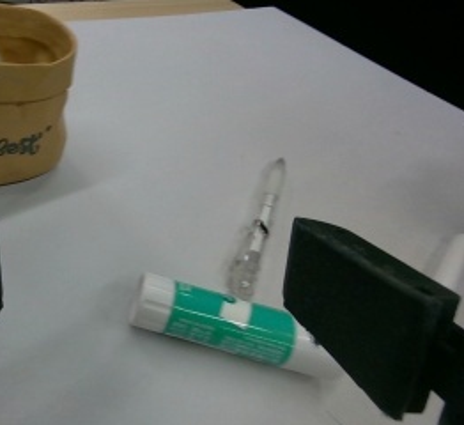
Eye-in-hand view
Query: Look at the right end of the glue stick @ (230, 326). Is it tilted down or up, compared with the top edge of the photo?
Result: down
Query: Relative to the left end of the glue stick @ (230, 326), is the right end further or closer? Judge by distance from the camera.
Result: further
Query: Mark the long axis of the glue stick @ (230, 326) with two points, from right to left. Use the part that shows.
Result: (342, 361) and (135, 296)
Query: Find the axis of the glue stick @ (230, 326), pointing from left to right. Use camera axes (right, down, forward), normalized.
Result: (0.91, 0.30, 0.28)
